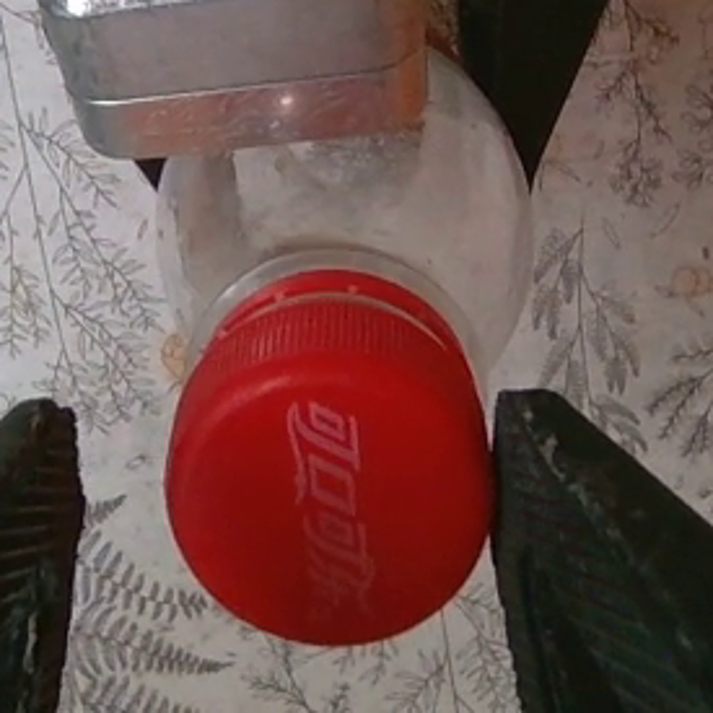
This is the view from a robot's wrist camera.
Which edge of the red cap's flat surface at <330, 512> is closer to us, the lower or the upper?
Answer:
The upper edge.
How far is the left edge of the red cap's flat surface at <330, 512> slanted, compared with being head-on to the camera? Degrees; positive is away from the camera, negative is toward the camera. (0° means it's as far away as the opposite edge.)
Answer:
3
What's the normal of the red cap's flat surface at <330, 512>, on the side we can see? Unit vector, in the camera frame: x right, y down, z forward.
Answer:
(-0.01, 0.44, -0.90)
